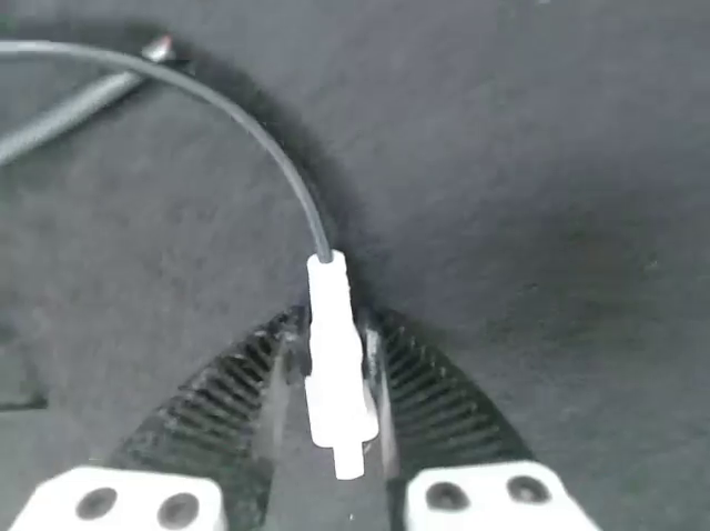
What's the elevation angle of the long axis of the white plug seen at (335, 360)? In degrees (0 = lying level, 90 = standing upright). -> 18 deg
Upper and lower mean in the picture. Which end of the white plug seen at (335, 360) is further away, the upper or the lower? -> Lower
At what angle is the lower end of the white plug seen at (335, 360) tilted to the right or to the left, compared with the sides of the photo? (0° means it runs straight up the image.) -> Right by 3 deg
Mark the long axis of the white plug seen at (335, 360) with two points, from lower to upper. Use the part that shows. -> (341, 479) and (329, 251)
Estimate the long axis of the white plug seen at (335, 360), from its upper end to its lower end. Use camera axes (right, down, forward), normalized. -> [0.04, 0.96, 0.29]
